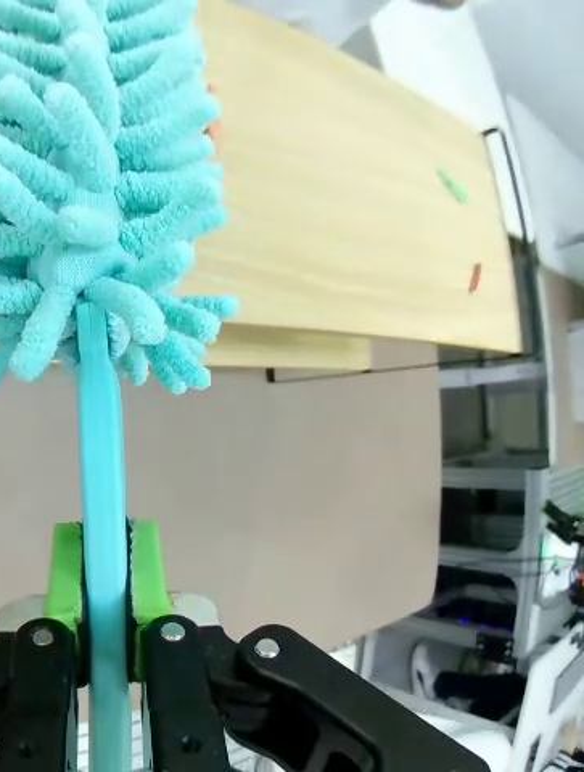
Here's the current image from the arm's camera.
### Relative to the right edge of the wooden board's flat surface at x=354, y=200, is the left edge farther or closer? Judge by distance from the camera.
closer

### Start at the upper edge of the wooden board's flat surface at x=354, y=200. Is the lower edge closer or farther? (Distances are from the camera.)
closer

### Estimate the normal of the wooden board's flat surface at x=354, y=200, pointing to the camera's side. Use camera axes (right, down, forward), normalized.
(0.68, -0.07, -0.73)

